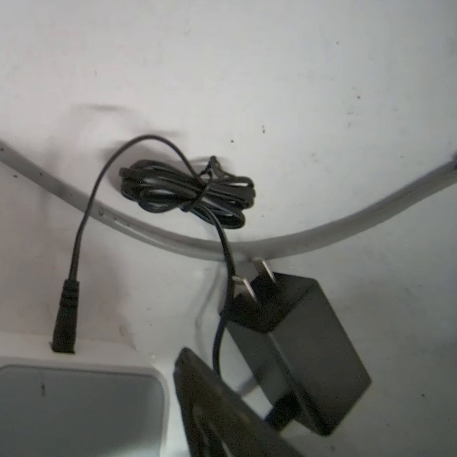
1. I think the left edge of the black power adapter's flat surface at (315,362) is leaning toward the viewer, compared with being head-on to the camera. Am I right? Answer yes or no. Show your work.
Normal (right, down, forward): [0.69, 0.02, -0.73]
Result: yes
